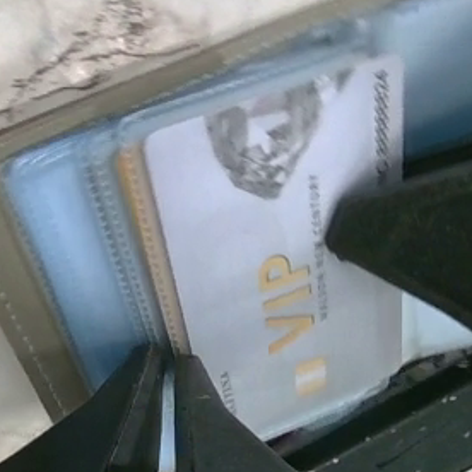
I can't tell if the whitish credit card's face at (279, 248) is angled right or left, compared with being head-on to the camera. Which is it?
right
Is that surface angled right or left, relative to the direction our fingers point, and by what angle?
21° right
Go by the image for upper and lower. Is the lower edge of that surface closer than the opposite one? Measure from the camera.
no
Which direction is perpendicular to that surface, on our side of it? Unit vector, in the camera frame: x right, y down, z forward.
(0.40, 0.43, -0.81)
